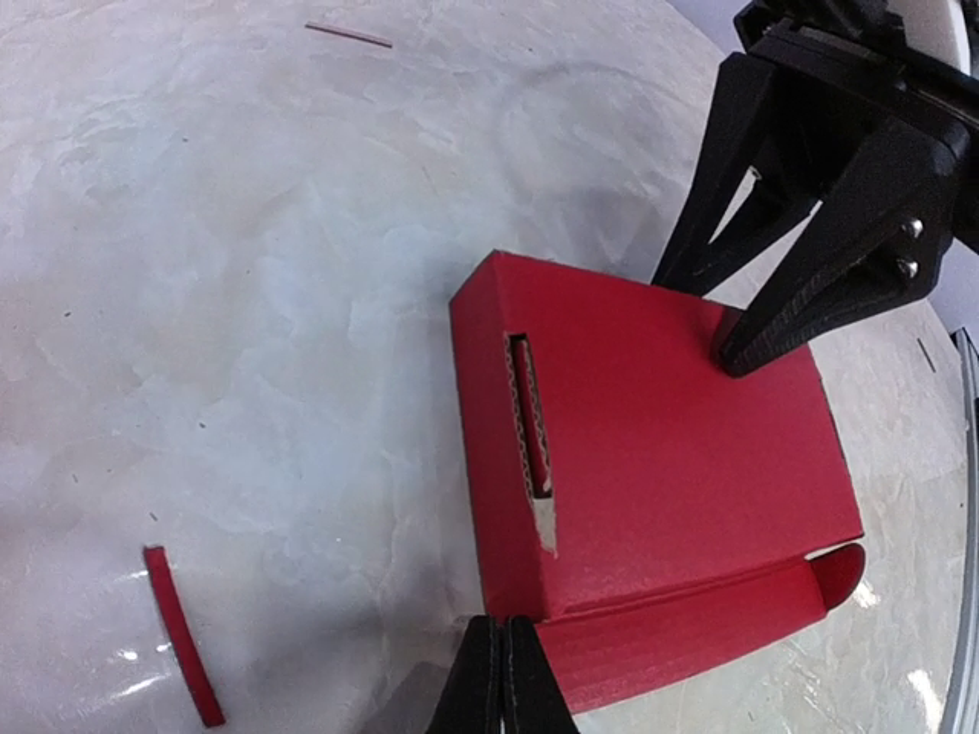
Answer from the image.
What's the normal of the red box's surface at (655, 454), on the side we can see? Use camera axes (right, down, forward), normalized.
x=0.41, y=-0.41, z=-0.81

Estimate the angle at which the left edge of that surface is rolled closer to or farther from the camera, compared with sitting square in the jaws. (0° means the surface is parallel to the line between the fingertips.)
25 degrees closer to the camera.

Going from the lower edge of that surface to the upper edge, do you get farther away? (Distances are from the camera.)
Yes.

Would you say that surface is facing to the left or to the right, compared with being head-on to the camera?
To the right.

